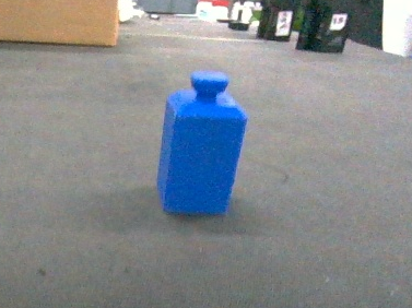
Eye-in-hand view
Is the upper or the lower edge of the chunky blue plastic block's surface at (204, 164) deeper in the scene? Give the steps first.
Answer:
Normal (right, down, forward): x=0.20, y=0.36, z=-0.91
Result: lower
